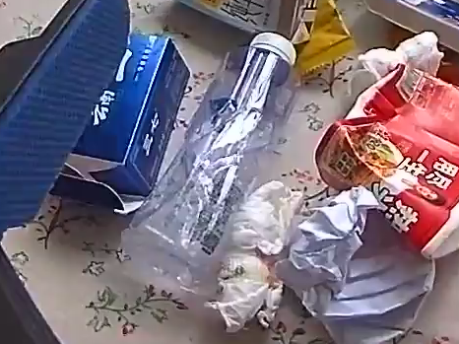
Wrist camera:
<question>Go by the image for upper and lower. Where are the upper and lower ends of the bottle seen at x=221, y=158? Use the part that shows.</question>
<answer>x=282, y=36 and x=160, y=277</answer>
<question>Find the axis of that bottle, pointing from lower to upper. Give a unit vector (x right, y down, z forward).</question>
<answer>x=0.36, y=-0.75, z=0.55</answer>
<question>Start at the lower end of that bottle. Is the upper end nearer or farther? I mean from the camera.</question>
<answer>Farther.</answer>
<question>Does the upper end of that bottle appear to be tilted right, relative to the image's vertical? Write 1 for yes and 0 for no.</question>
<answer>1</answer>
